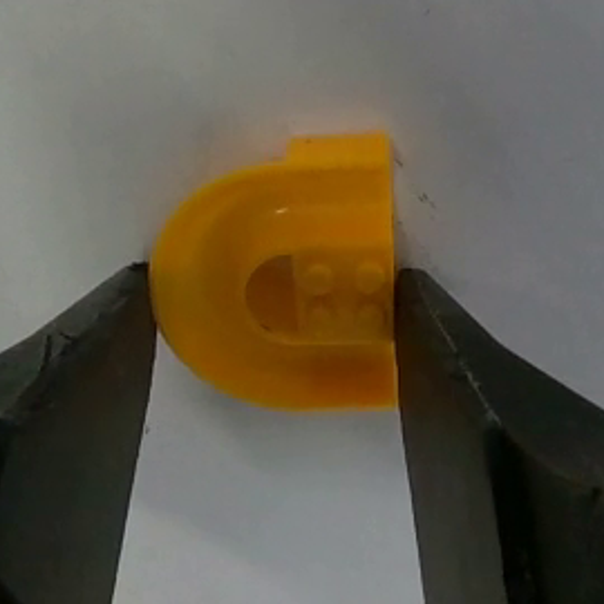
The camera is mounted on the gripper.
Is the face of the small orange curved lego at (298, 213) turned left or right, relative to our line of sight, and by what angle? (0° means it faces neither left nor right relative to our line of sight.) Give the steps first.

Normal (right, down, forward): (0.01, 0.53, -0.85)
Result: 0°

